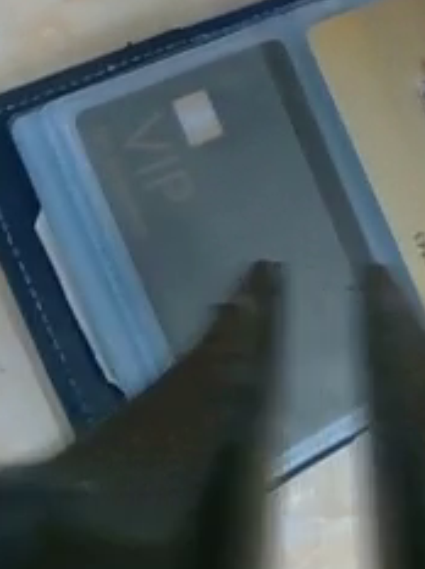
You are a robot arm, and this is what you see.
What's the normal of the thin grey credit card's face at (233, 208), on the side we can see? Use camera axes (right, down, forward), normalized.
(0.35, -0.03, -0.93)
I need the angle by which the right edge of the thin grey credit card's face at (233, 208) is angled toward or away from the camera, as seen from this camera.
away from the camera by 22°
